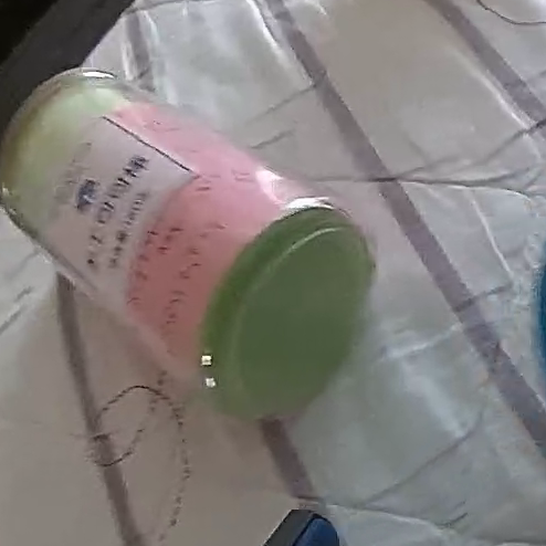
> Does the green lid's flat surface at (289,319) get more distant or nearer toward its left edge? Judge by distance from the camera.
Nearer.
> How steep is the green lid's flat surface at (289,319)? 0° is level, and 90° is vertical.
87 deg.
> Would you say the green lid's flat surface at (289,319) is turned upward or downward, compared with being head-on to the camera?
Down.
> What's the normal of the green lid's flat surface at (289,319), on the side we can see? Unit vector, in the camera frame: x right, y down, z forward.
x=0.67, y=0.40, z=-0.63
